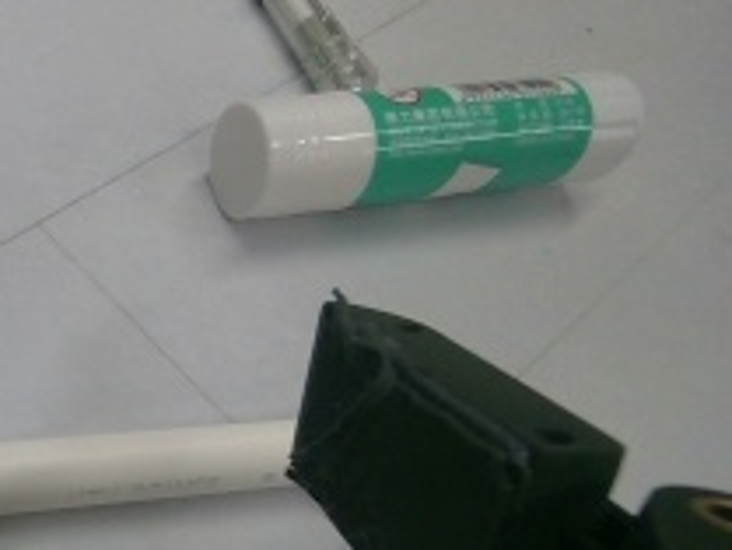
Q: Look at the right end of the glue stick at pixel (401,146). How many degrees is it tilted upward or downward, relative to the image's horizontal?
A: 6 degrees up
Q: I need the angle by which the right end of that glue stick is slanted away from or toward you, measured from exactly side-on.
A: 40 degrees away
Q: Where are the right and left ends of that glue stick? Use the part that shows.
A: (640,122) and (211,164)
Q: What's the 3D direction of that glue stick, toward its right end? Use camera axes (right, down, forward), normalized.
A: [0.81, -0.08, 0.59]
